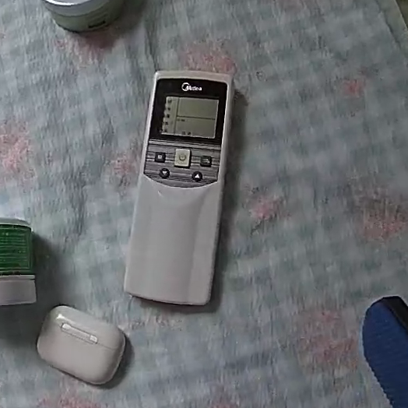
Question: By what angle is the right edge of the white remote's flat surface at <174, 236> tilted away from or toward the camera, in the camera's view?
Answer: 3 deg toward

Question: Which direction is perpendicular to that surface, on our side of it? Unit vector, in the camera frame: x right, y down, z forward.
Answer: [0.01, -0.10, -1.00]

